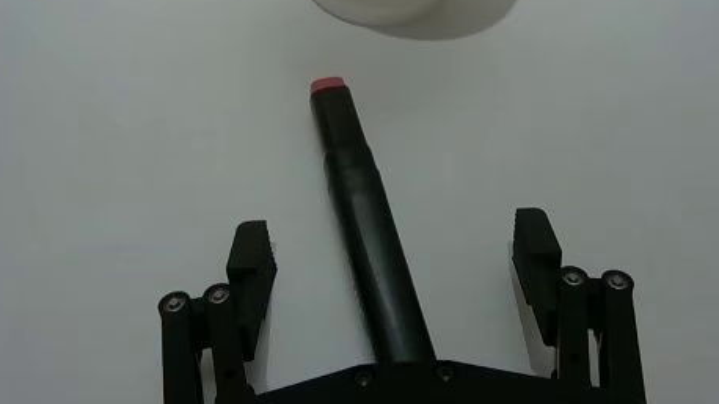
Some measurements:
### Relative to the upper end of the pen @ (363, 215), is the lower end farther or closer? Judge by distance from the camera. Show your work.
Ends: lower (405, 368); upper (325, 77)
Axis, upper to lower (right, down, forward): x=0.25, y=0.87, z=-0.43
Result: closer

